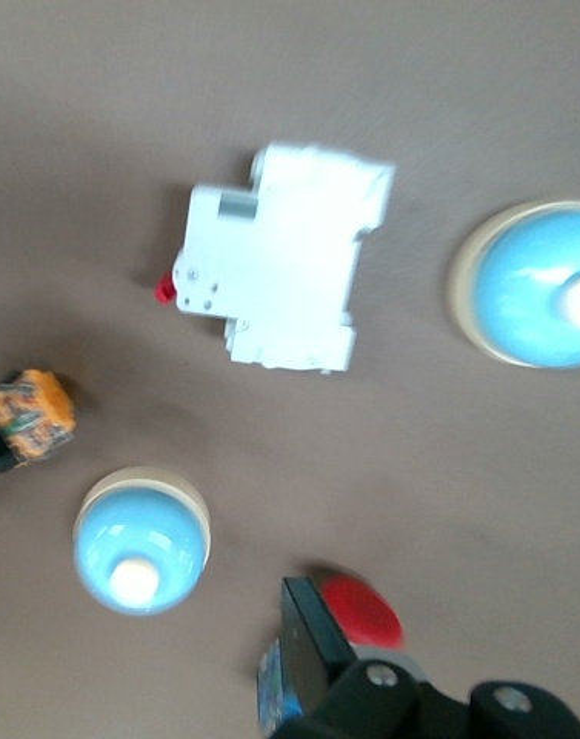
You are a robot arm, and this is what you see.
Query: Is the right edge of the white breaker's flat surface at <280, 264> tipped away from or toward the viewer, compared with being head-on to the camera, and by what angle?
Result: away from the viewer by 7 degrees
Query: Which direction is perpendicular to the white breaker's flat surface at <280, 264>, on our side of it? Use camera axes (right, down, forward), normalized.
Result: [0.13, 0.30, -0.94]
